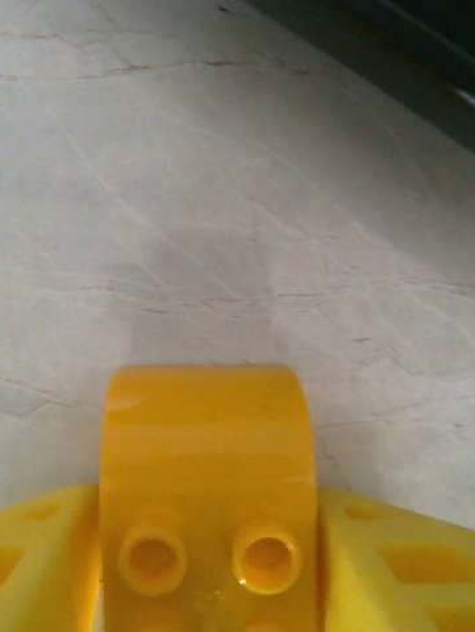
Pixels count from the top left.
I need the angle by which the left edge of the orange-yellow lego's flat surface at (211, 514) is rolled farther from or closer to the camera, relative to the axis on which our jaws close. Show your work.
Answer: Normal (right, down, forward): [0.09, -0.02, -1.00]
Line between the fingertips: [1.00, -0.01, 0.08]
Result: closer by 1°
